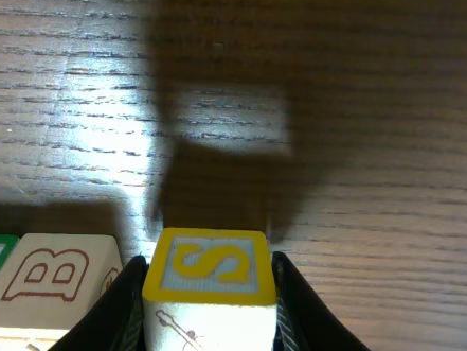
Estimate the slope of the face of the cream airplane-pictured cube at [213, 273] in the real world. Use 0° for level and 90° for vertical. 88 degrees.
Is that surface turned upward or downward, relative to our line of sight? Upward.
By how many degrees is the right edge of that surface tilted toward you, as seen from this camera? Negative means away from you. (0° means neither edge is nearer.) -6
